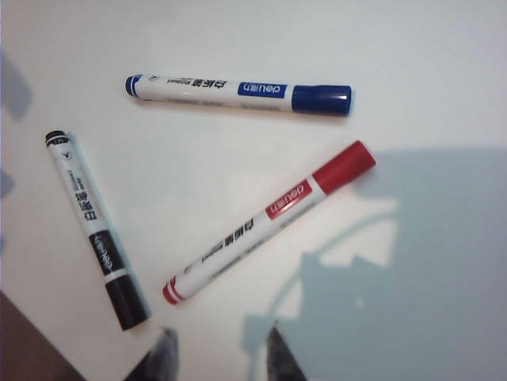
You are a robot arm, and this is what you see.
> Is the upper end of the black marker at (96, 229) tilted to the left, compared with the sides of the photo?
Yes
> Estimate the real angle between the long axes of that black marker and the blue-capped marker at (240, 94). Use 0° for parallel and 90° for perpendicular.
50°
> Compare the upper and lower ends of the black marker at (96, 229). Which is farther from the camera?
Upper
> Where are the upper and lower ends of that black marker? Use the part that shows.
(55, 130) and (136, 324)
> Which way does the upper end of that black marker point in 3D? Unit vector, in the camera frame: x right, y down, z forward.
(-0.46, -0.86, 0.22)
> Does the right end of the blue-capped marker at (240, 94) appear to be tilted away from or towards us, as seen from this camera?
Towards
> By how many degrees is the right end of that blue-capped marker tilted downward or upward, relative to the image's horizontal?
Down by 5°
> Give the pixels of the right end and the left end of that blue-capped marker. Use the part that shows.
(350, 103) and (126, 85)
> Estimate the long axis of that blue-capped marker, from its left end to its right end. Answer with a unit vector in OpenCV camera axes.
(0.92, 0.16, -0.35)
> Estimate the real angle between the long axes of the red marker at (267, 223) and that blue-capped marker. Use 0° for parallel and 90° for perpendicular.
45°
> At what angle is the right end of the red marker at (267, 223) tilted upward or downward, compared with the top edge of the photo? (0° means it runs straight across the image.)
Up by 36°
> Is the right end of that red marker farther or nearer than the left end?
Nearer
